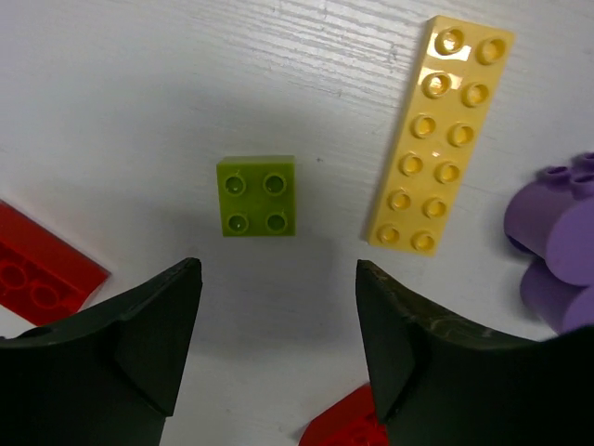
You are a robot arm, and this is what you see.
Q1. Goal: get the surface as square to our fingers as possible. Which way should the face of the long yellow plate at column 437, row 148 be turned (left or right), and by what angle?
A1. turn it right by 2°

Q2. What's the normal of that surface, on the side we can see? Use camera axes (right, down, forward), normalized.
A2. x=-0.02, y=0.34, z=-0.94

